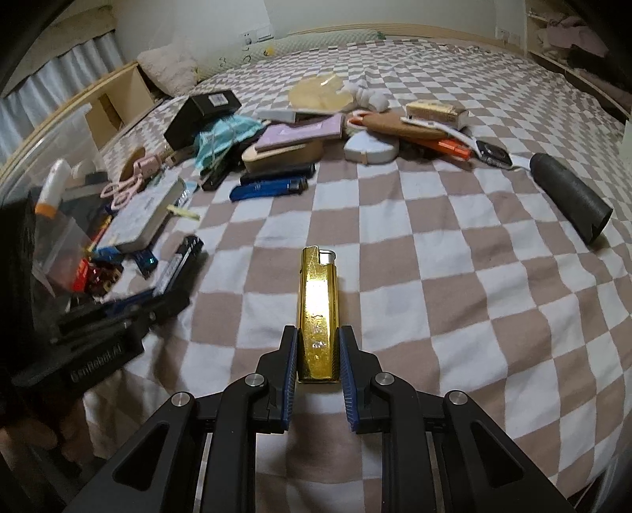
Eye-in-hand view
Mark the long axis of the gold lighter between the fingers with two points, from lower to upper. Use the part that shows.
(x=318, y=382) and (x=318, y=245)
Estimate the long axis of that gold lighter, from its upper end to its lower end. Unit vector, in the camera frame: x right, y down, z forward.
x=0.00, y=0.82, z=-0.57
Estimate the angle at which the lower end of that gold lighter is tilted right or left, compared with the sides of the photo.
0 degrees
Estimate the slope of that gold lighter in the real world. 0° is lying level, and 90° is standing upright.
4 degrees
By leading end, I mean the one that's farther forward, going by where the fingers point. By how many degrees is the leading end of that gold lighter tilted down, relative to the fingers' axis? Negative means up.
-44
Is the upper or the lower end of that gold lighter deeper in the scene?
upper
